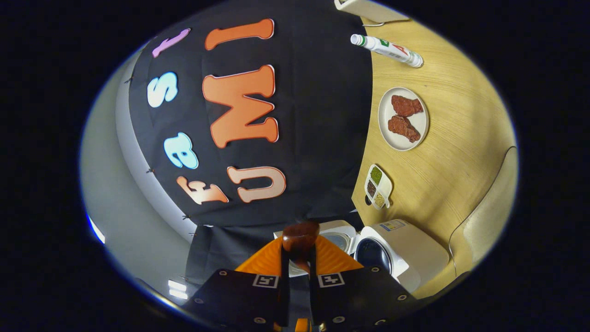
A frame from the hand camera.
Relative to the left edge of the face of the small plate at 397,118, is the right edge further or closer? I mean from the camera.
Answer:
closer
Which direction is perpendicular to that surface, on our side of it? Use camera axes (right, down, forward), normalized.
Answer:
x=-0.99, y=0.13, z=0.00
